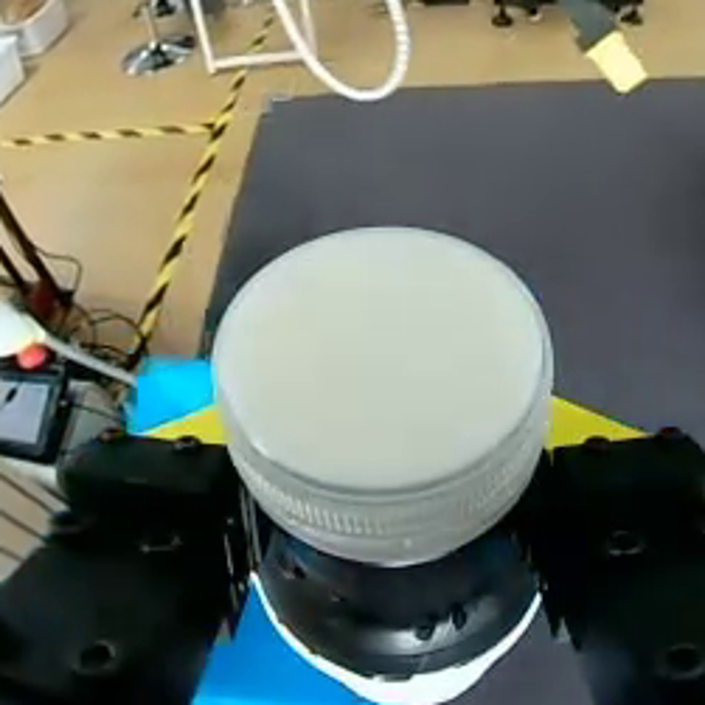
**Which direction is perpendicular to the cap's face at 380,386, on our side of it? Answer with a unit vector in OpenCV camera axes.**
(-0.13, -0.43, -0.89)

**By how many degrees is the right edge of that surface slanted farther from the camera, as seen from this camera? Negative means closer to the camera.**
-6

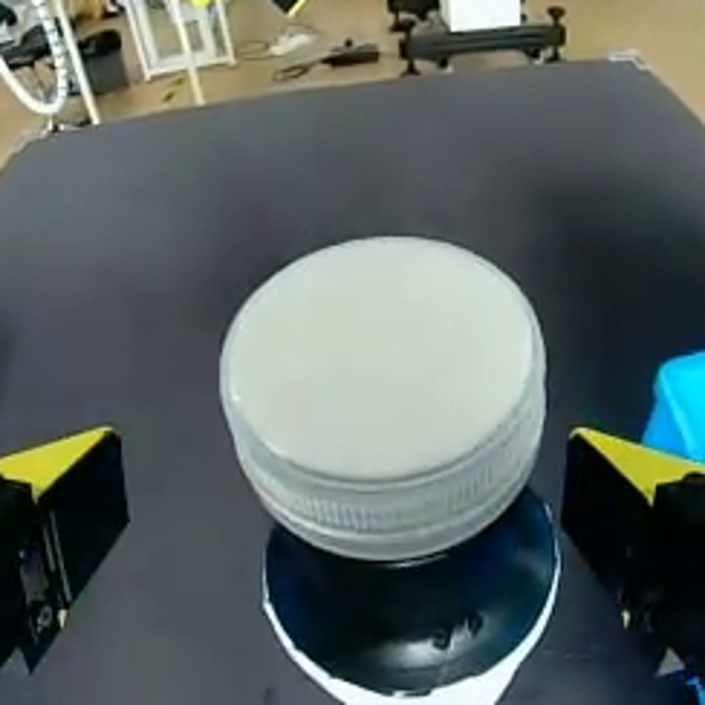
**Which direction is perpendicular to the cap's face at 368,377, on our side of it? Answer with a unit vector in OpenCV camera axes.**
(-0.15, -0.57, -0.81)

